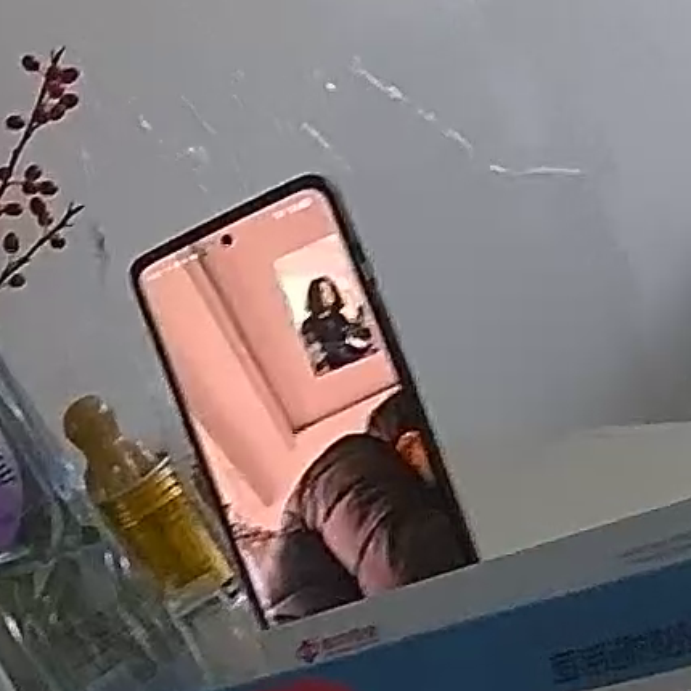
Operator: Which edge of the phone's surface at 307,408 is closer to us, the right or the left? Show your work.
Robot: Normal (right, down, forward): (-0.34, 0.01, -0.94)
Result: The right edge.
